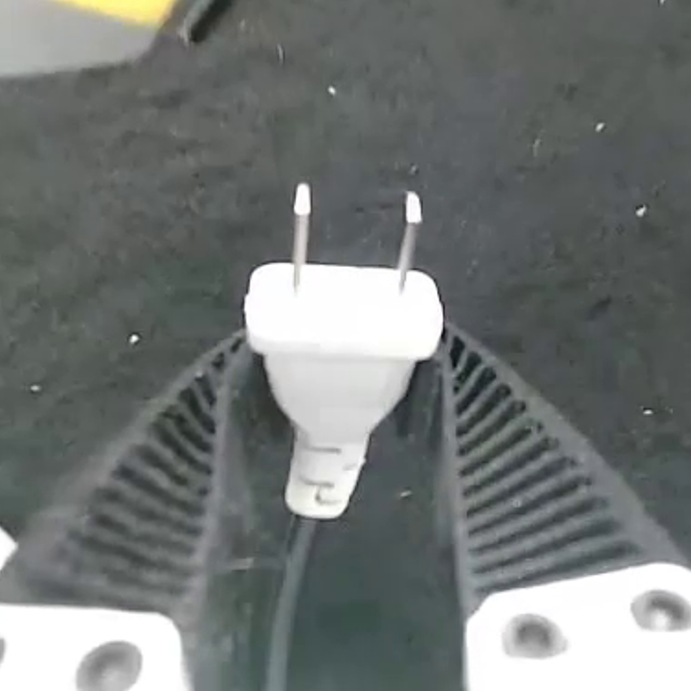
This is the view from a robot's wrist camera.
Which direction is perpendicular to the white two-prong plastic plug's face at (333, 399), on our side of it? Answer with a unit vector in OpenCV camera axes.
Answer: (0.01, 0.68, -0.73)
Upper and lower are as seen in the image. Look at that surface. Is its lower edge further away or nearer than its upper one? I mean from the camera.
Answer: Further away
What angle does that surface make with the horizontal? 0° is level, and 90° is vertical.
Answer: 56 deg
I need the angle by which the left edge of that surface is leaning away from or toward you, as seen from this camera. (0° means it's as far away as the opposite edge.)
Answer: 0 deg
